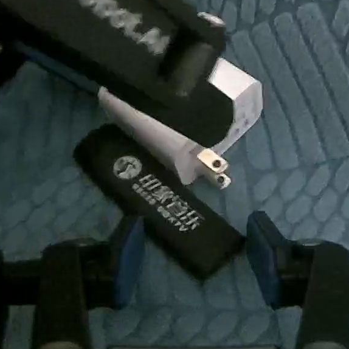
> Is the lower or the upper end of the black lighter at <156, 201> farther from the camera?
Upper
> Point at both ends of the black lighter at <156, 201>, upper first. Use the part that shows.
<90, 132> and <224, 268>
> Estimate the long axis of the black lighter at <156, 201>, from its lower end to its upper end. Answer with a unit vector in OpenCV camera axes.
x=-0.65, y=-0.62, z=0.45
